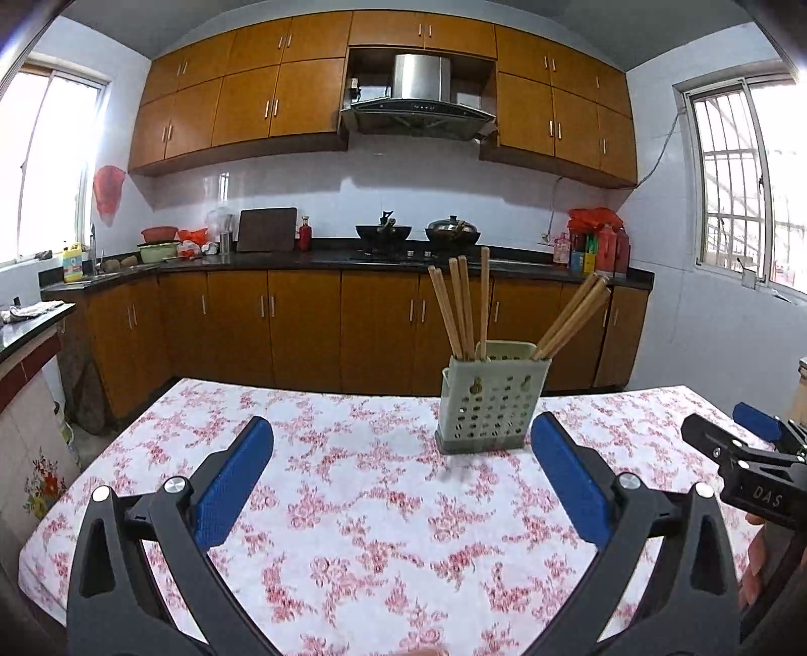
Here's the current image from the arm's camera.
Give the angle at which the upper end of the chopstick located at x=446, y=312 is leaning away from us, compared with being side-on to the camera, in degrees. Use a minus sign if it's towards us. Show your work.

Ends: upper x=433, y=265; lower x=459, y=359
Axis, lower to upper (right, down, forward): (-0.30, -0.77, -0.57)
Result: -35

